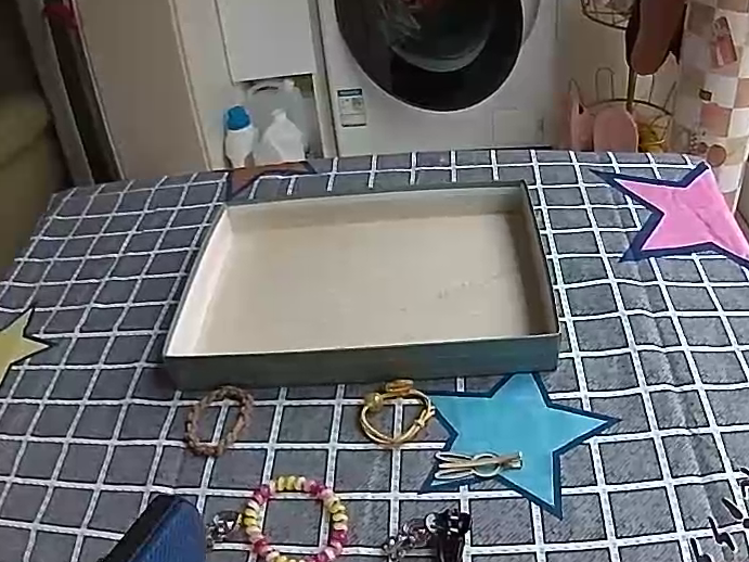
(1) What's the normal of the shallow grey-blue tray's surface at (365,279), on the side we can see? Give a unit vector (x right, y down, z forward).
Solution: [-0.12, -0.77, -0.63]
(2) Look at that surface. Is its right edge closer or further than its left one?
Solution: Closer
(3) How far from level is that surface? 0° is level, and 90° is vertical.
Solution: 1 deg
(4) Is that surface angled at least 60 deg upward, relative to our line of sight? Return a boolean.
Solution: False
